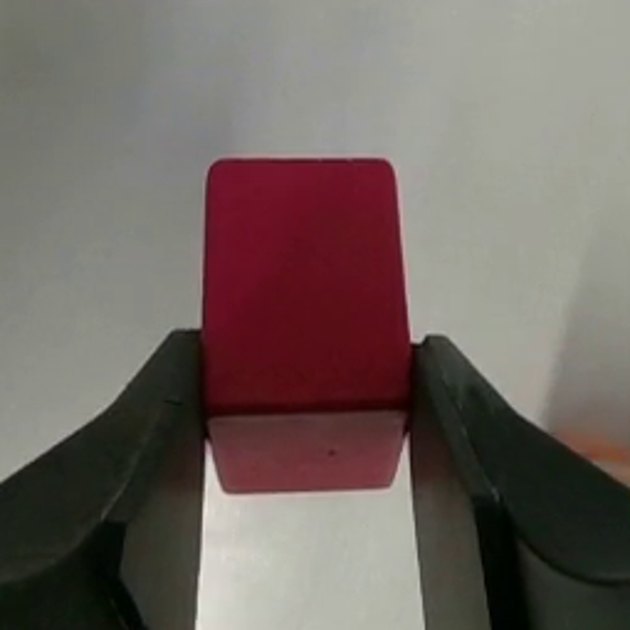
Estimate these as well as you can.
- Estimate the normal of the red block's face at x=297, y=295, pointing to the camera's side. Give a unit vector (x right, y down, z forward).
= (0.04, -0.41, -0.91)
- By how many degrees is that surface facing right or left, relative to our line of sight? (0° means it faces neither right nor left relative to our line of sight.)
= Right by 1°.
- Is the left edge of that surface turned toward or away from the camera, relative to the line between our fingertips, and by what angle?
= Toward the camera by 3°.
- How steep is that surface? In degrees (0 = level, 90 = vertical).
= 31°.
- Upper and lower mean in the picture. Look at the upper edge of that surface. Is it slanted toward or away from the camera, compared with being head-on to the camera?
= Away from the camera.
